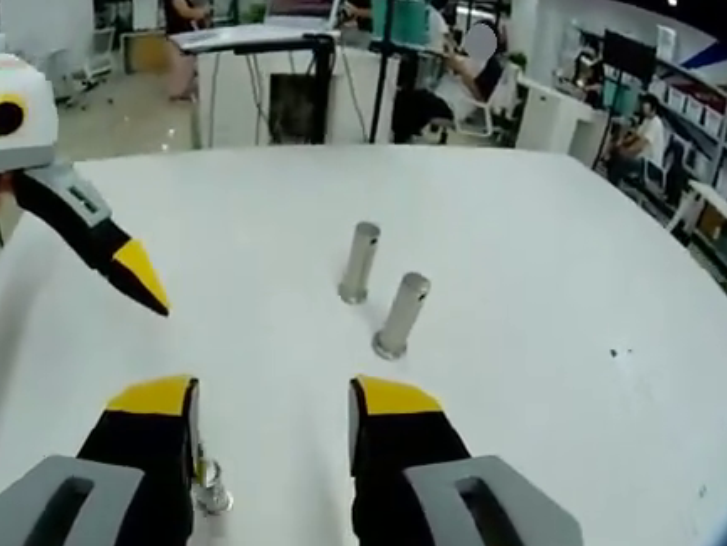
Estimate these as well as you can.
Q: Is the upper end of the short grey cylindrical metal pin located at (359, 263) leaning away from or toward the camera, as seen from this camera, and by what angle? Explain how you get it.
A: Ends: upper (369, 222); lower (349, 303)
Axis, lower to upper (right, down, forward): x=0.21, y=-0.77, z=-0.61
Result: toward the camera by 37 degrees
